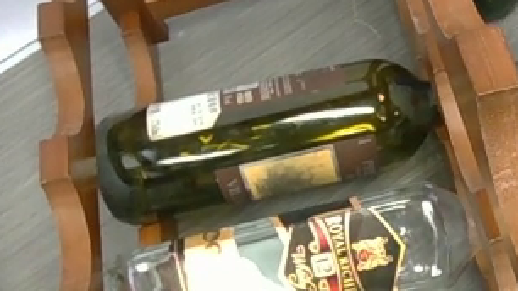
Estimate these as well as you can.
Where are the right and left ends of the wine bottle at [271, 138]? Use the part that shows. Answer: [435, 100] and [97, 180]
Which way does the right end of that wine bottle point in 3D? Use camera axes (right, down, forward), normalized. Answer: x=0.97, y=-0.24, z=-0.04
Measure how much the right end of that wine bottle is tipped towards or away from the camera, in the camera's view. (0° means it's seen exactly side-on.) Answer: 1° towards the camera
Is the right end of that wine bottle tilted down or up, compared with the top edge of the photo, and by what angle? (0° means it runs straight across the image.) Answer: 13° up
